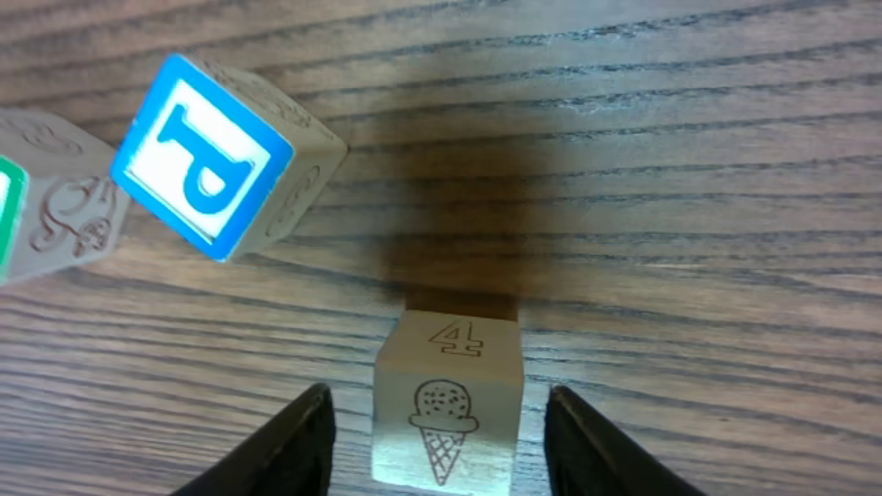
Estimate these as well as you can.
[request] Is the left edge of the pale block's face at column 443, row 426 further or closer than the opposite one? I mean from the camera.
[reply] further
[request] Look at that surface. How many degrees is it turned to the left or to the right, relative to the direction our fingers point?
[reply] left by 8 degrees
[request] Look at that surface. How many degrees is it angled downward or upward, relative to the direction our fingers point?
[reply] up by 12 degrees
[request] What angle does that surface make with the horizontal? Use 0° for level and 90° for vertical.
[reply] 1 degree
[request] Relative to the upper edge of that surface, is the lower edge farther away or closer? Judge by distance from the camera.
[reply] farther away
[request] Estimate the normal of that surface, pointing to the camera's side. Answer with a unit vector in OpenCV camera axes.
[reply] (-0.13, 0.21, -0.97)
